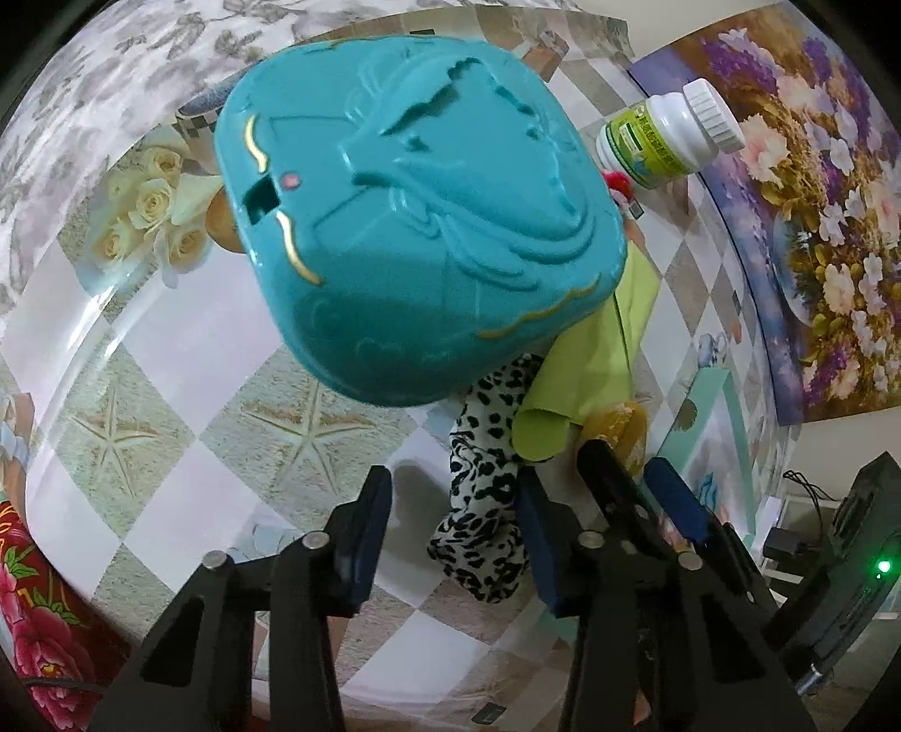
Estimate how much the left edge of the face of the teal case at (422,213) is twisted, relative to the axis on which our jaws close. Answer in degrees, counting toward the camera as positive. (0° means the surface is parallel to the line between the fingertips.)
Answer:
20
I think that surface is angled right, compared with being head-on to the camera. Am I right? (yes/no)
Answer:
Yes
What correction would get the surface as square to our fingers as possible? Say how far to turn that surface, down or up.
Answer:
Turn it 9° down
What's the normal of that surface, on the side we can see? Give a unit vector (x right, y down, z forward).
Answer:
[0.36, 0.04, -0.93]
